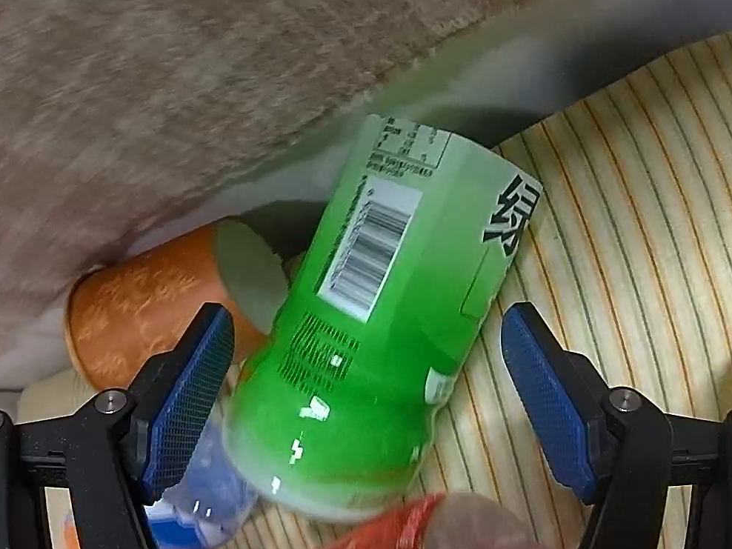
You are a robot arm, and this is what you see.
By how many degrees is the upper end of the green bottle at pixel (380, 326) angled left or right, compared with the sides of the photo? 24° right
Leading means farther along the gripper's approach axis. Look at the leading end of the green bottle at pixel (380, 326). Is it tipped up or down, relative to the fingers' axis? up
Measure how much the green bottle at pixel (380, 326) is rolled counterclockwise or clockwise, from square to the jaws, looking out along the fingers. 25° clockwise
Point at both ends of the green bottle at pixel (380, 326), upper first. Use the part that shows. (460, 136) and (292, 511)
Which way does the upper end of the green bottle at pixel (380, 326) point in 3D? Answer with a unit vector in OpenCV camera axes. (0.40, -0.92, -0.04)
